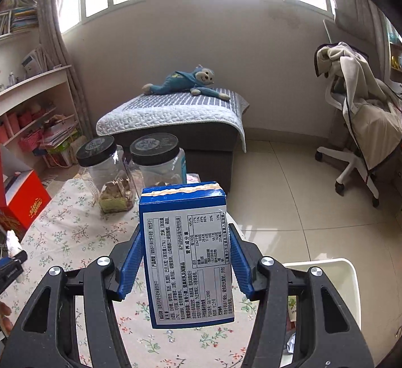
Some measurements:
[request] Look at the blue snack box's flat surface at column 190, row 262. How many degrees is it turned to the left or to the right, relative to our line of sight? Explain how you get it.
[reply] Normal (right, down, forward): (0.11, -0.27, -0.96)
Result: Right by 3 degrees
